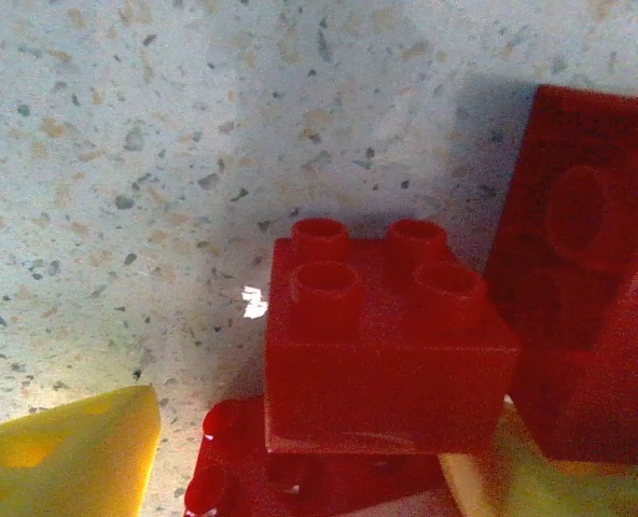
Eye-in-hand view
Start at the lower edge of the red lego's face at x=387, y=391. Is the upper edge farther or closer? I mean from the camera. closer
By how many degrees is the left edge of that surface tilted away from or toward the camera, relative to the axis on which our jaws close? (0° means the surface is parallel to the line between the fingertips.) away from the camera by 1°
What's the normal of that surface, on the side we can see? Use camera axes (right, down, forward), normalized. [0.02, 0.44, -0.90]
